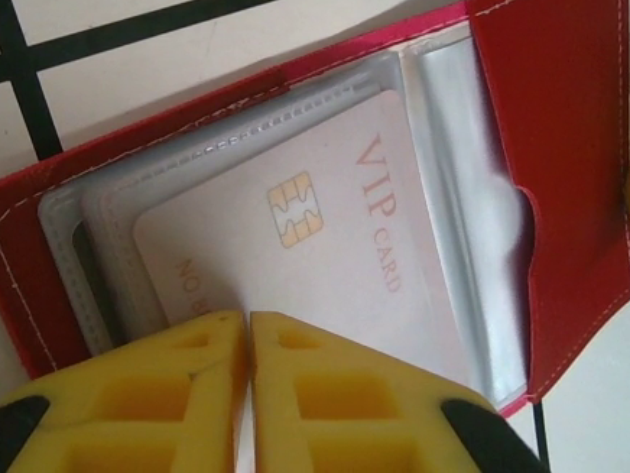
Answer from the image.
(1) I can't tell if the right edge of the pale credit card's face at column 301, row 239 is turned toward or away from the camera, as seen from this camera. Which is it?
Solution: away
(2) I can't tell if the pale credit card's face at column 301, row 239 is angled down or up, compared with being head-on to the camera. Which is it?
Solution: down
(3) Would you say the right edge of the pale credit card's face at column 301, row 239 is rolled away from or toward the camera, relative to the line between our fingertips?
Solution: away
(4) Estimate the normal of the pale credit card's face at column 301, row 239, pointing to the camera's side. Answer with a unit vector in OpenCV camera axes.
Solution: x=0.60, y=0.24, z=-0.76
